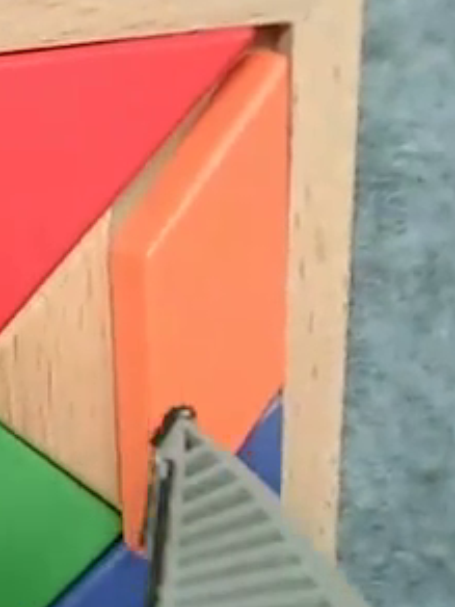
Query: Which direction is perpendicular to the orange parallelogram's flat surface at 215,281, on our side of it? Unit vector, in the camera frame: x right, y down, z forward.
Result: [0.44, 0.24, -0.86]
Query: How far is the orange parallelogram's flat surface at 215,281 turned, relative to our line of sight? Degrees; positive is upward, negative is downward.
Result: -14
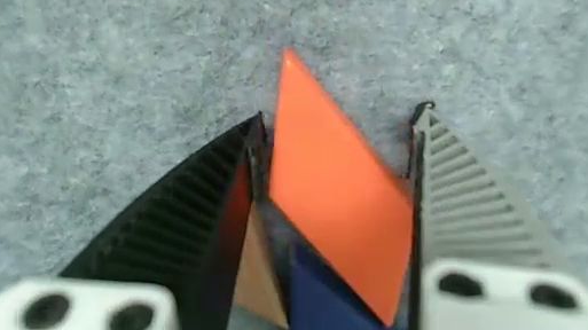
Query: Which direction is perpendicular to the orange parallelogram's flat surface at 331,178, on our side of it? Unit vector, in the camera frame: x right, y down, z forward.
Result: [-0.06, 0.45, -0.89]
